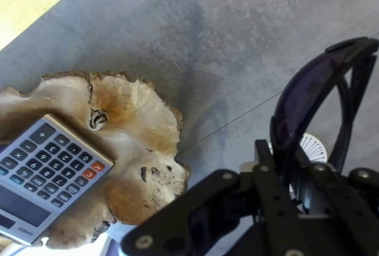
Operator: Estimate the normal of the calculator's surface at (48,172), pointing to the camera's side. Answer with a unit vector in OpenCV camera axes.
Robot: (0.26, 0.27, -0.93)
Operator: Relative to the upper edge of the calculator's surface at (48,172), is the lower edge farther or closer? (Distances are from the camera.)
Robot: farther
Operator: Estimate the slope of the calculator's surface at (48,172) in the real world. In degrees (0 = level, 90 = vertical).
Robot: 21 degrees
